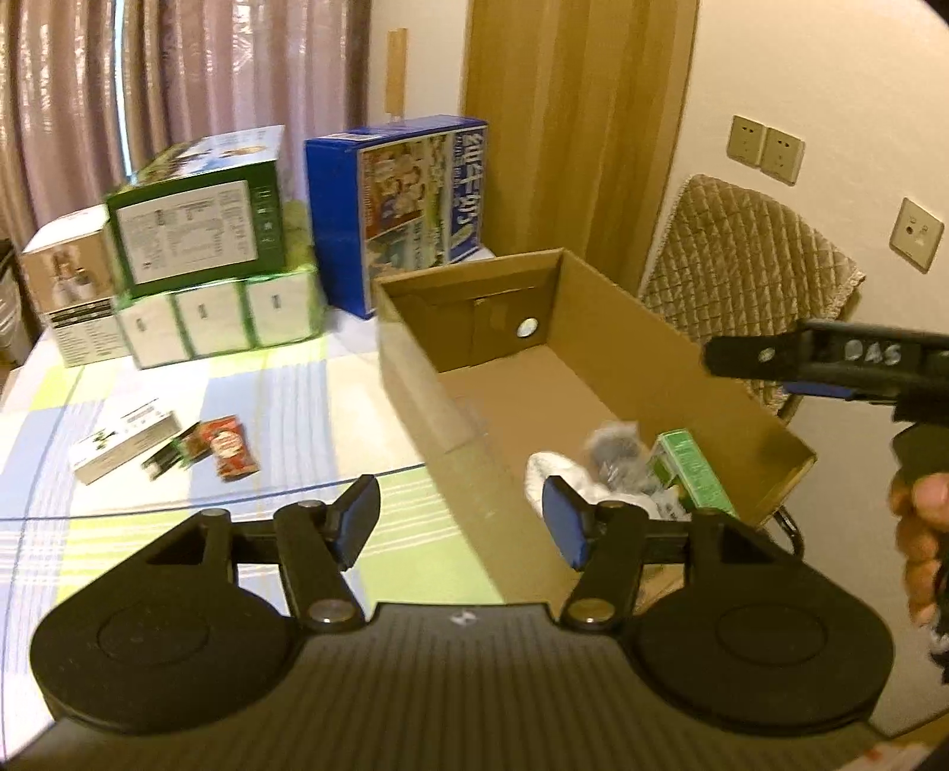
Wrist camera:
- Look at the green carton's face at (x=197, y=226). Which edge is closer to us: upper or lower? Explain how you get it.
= Normal (right, down, forward): x=0.35, y=0.64, z=-0.69
Result: the upper edge
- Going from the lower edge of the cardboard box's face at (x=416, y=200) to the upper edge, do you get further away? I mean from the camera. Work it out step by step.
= Normal (right, down, forward): x=0.84, y=0.39, z=-0.37
Result: nope
